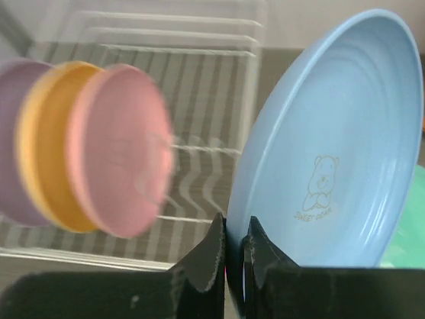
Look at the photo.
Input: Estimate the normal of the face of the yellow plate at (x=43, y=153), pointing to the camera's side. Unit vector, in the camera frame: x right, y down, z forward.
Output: (0.91, 0.01, -0.41)
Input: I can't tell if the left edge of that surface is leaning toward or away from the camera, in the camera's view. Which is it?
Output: Toward the camera
